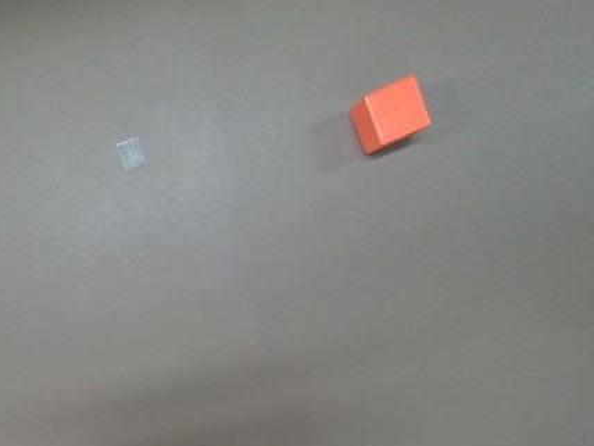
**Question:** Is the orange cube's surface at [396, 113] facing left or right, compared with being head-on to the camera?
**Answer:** right

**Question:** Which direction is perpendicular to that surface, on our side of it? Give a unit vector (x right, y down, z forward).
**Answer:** x=0.18, y=-0.05, z=-0.98

